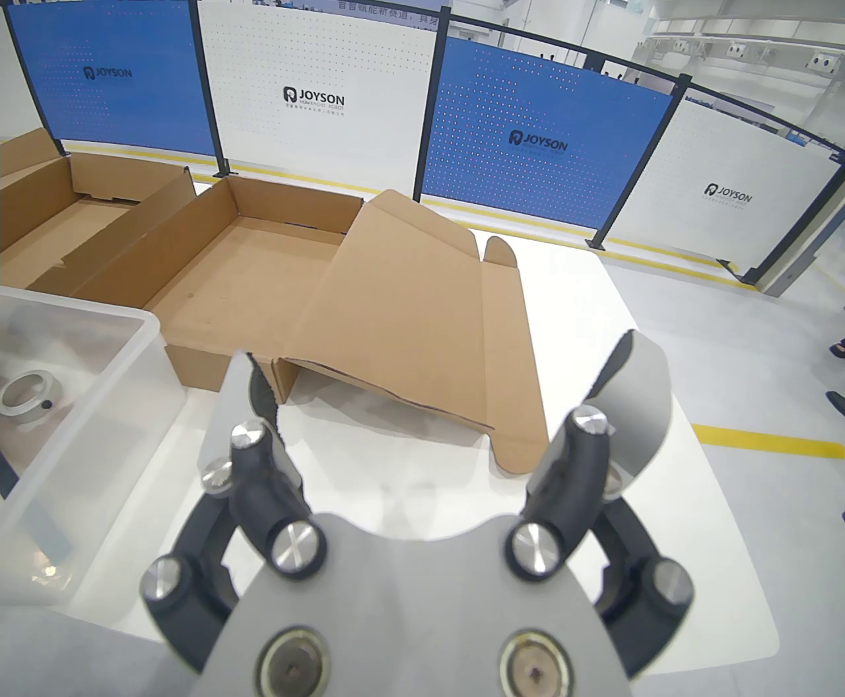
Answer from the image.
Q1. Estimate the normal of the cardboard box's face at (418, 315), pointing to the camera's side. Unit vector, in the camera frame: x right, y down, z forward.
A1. [0.43, -0.59, -0.69]

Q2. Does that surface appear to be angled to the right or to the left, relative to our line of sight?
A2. Right.

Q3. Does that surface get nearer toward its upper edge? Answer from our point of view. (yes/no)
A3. No.

